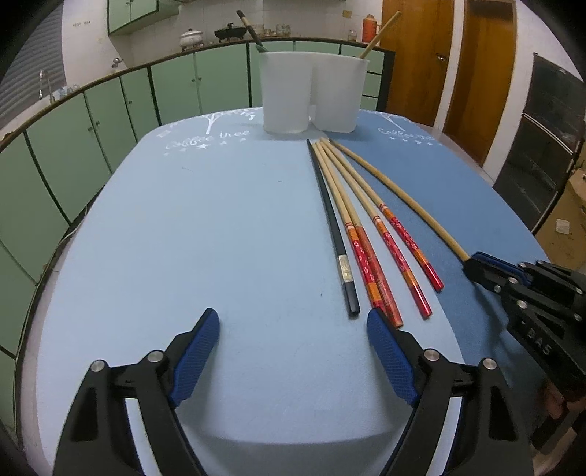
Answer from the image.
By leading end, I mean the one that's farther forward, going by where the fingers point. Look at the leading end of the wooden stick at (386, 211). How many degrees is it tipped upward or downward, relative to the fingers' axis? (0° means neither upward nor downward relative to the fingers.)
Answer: up by 35°
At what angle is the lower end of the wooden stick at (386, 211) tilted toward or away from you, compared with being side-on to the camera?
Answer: toward by 43°
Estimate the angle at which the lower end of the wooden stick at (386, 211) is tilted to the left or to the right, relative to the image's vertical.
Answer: right by 38°
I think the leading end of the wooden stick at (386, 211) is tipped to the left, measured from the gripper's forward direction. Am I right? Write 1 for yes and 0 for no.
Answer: 1
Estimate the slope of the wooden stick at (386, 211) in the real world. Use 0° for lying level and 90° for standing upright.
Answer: 1°
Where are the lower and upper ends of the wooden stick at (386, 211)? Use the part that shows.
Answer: (440, 290) and (322, 139)
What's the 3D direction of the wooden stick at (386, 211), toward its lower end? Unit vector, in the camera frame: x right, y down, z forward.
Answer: x=0.26, y=0.71, z=-0.65
